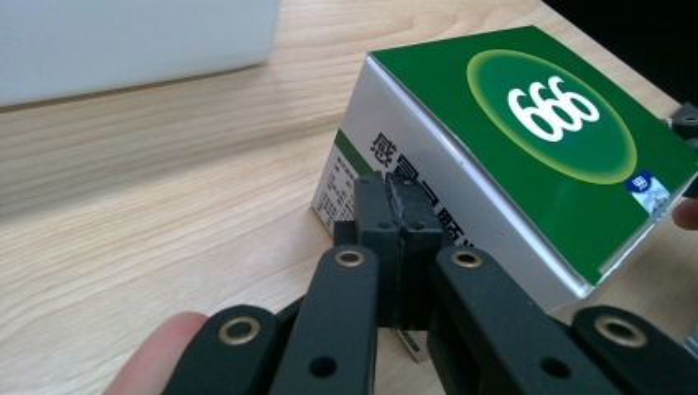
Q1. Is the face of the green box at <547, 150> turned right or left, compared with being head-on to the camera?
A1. Right

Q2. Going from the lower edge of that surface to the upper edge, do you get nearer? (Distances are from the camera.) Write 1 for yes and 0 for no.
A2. 0

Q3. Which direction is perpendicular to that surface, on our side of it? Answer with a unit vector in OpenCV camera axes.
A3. (0.25, -0.54, -0.80)

